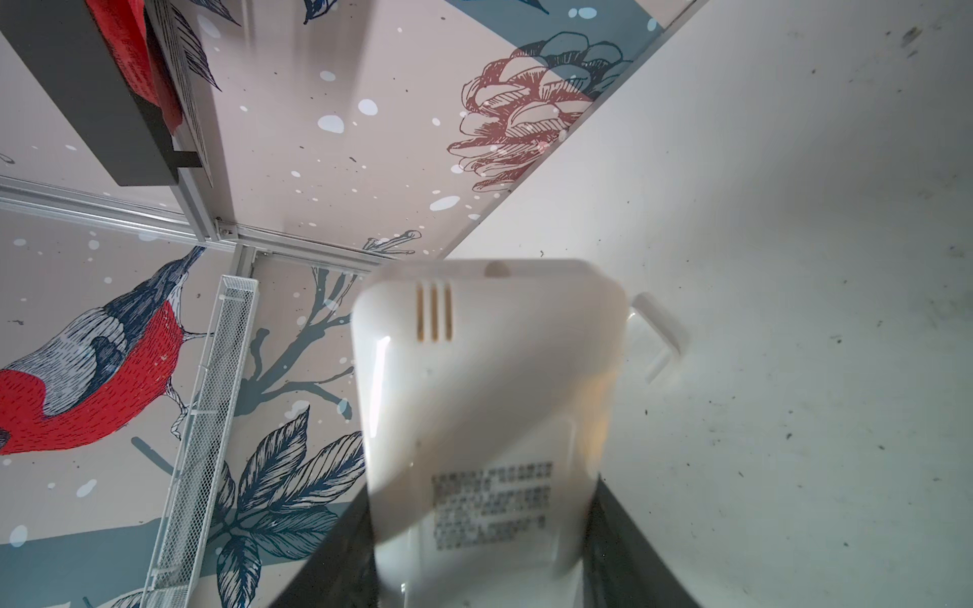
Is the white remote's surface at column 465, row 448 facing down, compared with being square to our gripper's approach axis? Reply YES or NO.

NO

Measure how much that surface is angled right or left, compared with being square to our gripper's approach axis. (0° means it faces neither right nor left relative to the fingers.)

right by 7°

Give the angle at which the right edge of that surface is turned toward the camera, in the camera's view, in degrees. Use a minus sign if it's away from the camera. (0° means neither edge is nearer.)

-6

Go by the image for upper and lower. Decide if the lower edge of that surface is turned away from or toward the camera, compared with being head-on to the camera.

away

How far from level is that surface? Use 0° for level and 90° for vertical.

74°

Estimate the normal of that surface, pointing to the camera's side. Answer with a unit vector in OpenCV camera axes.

x=0.13, y=0.31, z=-0.94

